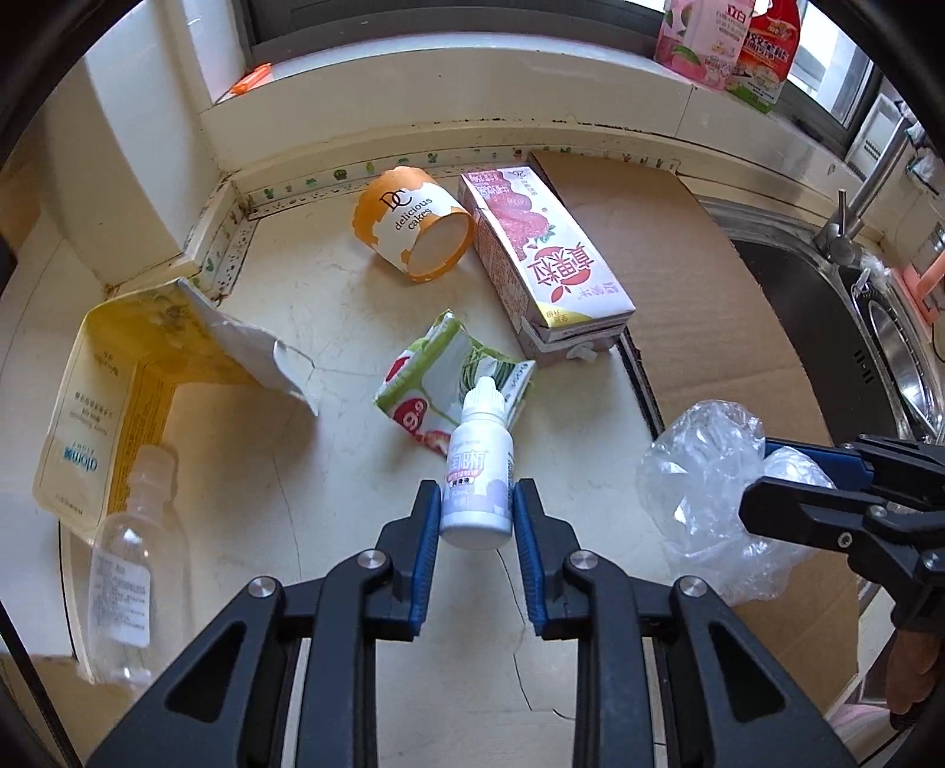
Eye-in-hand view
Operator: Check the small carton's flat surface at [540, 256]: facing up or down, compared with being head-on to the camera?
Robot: Up
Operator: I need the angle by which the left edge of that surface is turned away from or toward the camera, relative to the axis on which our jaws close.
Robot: Toward the camera by 1 deg
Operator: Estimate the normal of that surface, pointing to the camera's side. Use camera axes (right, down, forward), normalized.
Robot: x=0.04, y=-0.46, z=-0.89
